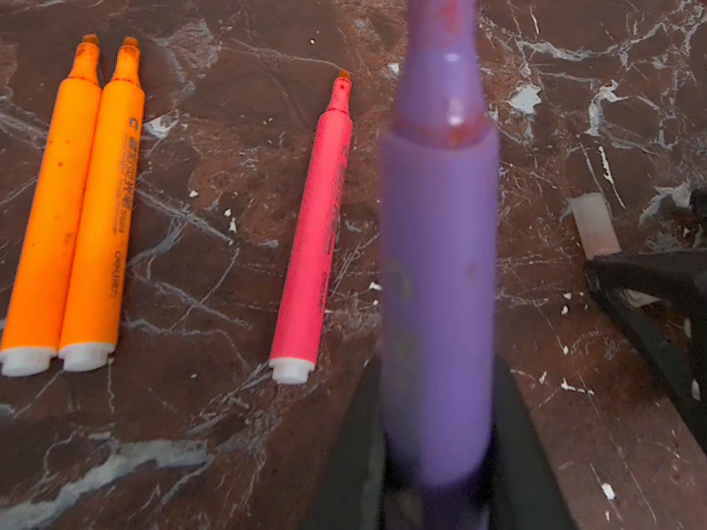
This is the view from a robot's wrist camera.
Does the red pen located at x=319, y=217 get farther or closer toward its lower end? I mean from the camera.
closer
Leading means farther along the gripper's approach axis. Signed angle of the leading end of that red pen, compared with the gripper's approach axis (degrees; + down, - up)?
-28
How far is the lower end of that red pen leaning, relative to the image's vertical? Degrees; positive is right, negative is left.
-10
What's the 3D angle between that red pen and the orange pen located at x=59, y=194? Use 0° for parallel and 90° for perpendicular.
13 degrees
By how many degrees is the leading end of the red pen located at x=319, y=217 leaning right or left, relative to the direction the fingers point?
right by 4 degrees
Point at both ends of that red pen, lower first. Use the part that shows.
x=289, y=384 and x=345, y=71
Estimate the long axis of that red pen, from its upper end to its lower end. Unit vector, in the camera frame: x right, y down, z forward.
x=-0.12, y=0.95, z=-0.30
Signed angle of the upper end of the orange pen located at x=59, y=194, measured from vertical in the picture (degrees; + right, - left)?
11
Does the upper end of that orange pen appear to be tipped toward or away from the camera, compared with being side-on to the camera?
away
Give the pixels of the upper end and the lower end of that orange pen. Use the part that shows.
x=91, y=34 and x=22, y=375
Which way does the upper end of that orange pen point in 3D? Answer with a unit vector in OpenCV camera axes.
x=-0.11, y=-0.95, z=0.27
